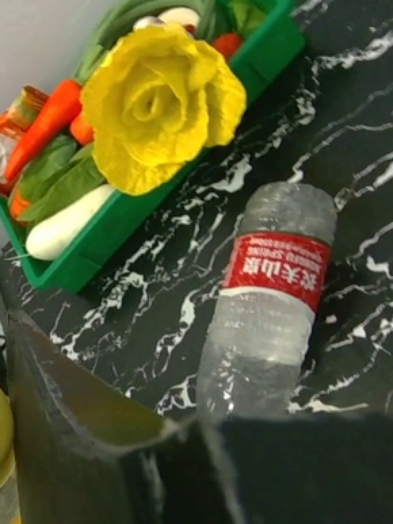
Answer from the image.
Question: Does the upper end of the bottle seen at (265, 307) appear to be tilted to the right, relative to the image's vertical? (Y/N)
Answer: Y

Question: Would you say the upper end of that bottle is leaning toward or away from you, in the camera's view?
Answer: Away from me

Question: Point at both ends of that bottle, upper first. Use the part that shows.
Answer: (296, 183) and (235, 428)

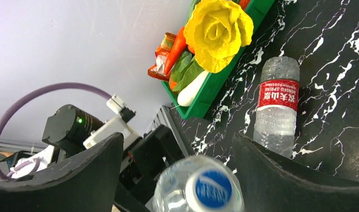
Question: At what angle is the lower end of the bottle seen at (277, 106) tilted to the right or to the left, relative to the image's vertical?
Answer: To the left by 7 degrees

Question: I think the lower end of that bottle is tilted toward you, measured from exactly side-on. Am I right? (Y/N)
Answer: Y

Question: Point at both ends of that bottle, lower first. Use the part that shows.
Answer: (271, 155) and (283, 56)

